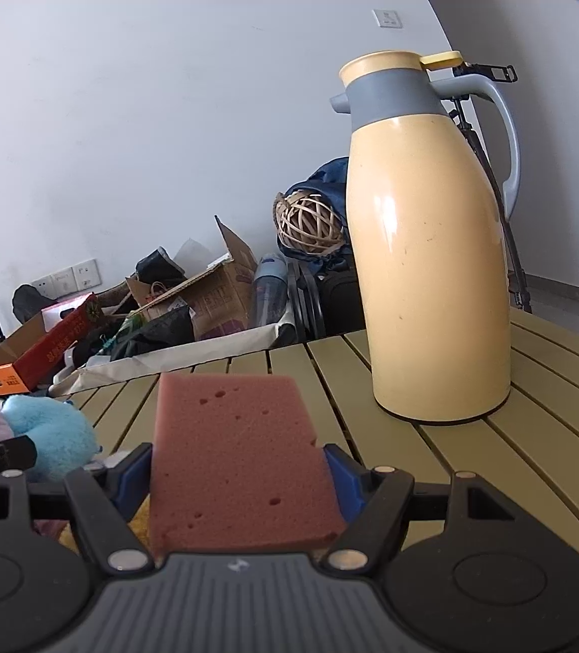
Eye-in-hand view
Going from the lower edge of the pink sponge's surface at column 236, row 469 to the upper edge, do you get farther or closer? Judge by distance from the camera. farther
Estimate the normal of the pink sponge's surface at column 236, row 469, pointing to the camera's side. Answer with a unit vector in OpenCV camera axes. x=0.12, y=-0.88, z=-0.46
